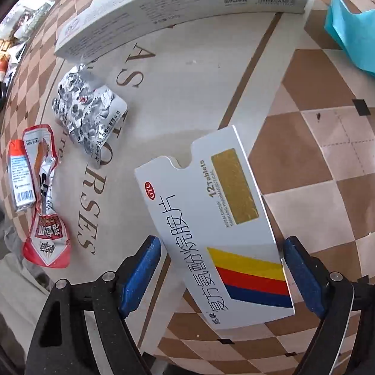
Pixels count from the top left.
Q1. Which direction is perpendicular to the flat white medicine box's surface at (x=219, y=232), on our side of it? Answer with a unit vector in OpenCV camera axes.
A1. [-0.34, 0.16, -0.93]

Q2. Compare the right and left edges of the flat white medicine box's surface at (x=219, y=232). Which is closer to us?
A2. The right edge.

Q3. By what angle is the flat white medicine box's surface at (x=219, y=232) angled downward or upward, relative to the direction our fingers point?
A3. Upward by 5 deg.

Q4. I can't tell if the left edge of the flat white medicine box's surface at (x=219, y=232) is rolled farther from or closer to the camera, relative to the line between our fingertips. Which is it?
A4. Farther from the camera.

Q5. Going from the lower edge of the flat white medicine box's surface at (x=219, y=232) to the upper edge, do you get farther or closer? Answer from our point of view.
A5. Closer.

